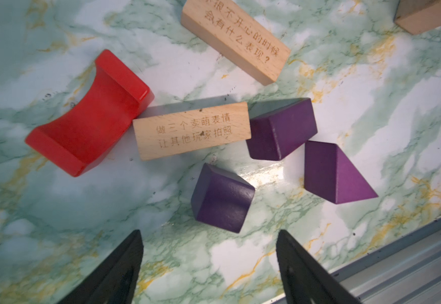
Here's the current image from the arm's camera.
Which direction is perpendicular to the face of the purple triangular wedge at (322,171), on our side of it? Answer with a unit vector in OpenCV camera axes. x=-0.92, y=0.08, z=-0.39
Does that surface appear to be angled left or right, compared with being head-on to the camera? Left
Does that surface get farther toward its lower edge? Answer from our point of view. Yes
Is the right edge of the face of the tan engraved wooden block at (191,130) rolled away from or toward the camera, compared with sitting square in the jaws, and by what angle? 12° away
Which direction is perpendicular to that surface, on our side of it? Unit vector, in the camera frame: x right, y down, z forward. x=0.29, y=0.15, z=-0.94
